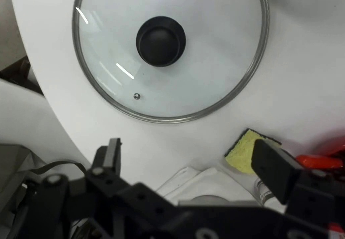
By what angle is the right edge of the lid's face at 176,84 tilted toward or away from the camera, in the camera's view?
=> 5 degrees toward the camera
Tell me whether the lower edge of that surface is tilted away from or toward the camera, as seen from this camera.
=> Away from the camera
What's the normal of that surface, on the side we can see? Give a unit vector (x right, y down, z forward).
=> [-0.09, 0.47, -0.88]
